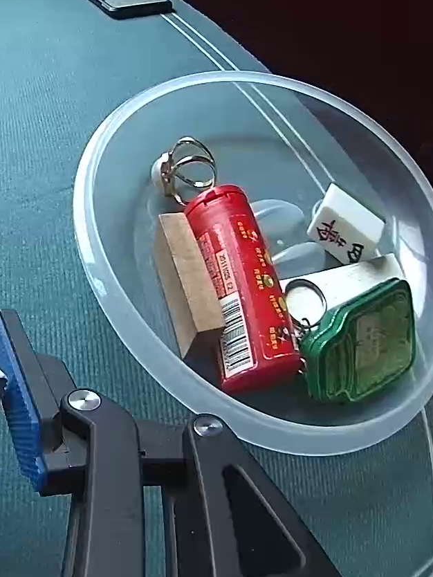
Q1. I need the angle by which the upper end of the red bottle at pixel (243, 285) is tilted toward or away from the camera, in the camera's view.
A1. Away from the camera by 27 deg

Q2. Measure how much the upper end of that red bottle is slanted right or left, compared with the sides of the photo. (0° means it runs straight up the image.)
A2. Left by 13 deg

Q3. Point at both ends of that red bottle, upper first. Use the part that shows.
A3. (214, 186) and (262, 387)

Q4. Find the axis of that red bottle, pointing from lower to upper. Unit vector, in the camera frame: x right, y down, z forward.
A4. (-0.22, -0.87, 0.45)

